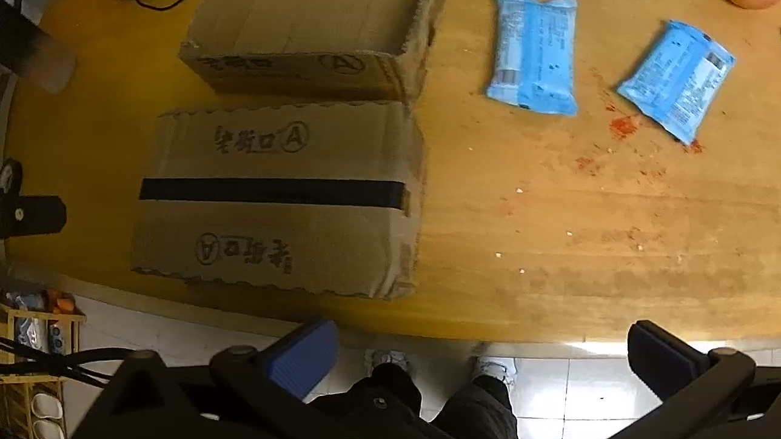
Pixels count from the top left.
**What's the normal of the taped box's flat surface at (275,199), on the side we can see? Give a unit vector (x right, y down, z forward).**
x=-0.21, y=-0.18, z=-0.96

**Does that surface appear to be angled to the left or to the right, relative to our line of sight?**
left

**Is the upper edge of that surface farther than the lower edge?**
yes

